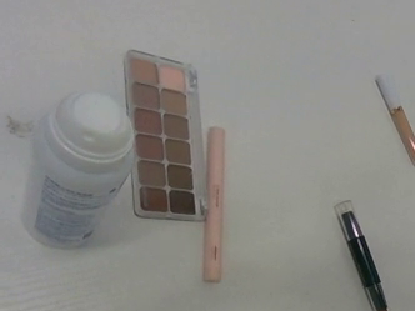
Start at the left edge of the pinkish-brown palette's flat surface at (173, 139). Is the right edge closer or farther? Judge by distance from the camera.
Farther.

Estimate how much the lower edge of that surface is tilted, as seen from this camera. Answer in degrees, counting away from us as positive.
-27

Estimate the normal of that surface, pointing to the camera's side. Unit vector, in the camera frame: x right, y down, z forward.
x=0.34, y=-0.41, z=-0.84

